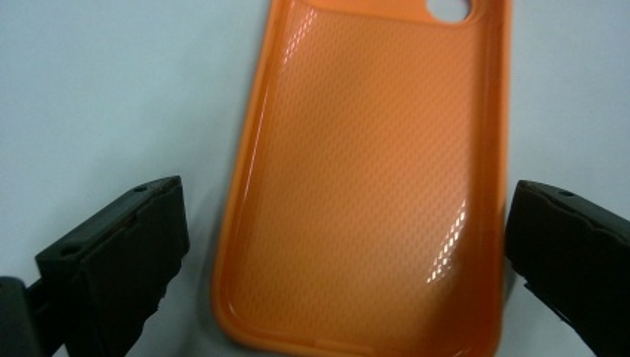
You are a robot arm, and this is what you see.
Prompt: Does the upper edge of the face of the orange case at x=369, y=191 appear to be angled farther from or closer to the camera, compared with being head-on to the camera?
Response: Farther.

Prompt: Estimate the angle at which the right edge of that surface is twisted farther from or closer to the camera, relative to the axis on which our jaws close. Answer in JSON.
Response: {"direction": "none", "degrees": 0}

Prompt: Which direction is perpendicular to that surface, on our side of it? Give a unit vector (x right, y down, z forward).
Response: x=0.00, y=-0.24, z=-0.97

